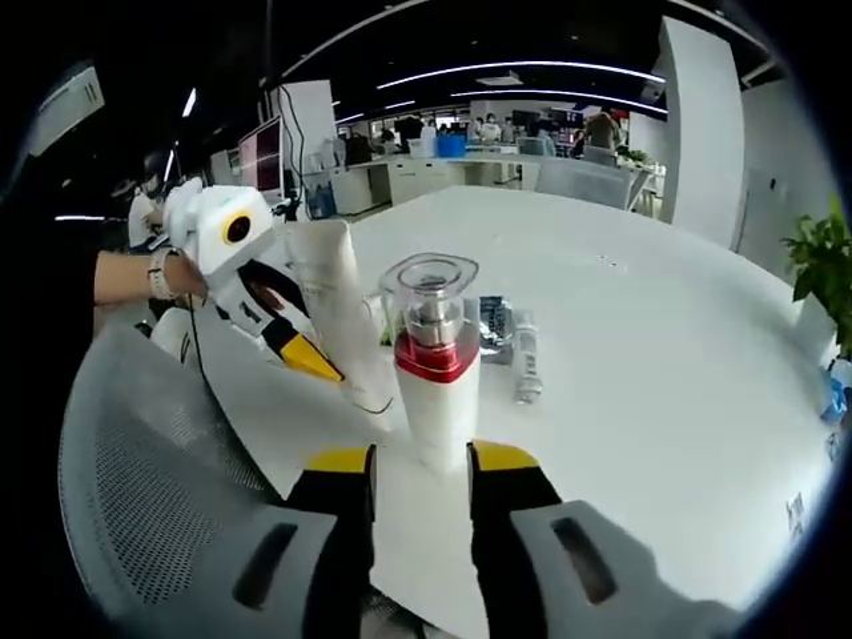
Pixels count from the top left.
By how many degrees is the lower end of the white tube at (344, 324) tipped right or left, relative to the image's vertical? right by 20°
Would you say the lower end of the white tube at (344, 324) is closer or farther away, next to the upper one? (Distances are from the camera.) farther away
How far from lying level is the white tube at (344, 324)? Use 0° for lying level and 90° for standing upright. 83°
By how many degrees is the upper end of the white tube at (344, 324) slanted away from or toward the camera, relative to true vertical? away from the camera by 7°
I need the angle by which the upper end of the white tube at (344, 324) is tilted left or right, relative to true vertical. left by 2°
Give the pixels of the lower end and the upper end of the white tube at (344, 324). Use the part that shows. (387, 429) and (308, 216)
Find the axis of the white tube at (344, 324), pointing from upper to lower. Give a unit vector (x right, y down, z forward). (0.18, 0.85, 0.50)
